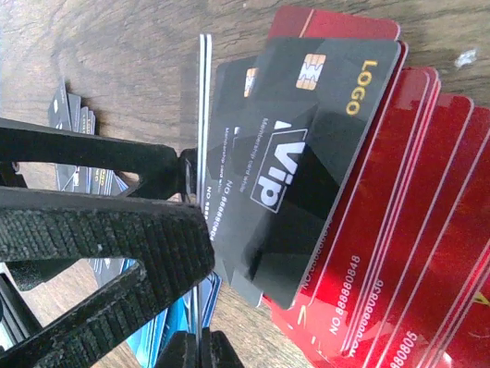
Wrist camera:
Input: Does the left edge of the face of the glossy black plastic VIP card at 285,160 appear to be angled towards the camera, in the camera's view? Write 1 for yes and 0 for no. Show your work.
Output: Normal (right, down, forward): (-0.76, -0.05, -0.65)
Result: 0
